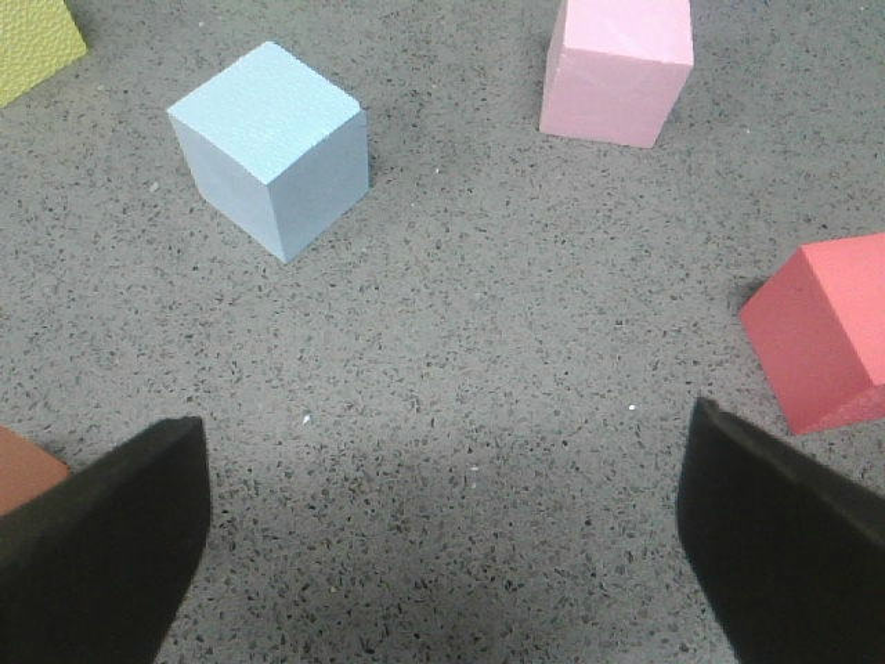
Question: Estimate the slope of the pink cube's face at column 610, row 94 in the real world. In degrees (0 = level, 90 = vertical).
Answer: 89 deg

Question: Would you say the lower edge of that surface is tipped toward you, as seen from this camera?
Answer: No

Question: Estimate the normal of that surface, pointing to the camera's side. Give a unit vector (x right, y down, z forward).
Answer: (-0.16, 0.89, -0.43)

